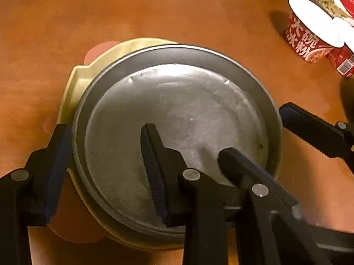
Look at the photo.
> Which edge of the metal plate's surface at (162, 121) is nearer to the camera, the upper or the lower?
lower
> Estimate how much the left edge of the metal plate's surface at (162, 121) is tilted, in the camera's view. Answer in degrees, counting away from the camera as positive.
-14
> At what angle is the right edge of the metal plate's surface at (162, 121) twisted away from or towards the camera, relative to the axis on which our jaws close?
1° away
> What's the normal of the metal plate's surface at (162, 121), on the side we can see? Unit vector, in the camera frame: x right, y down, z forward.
(0.27, -0.39, -0.88)
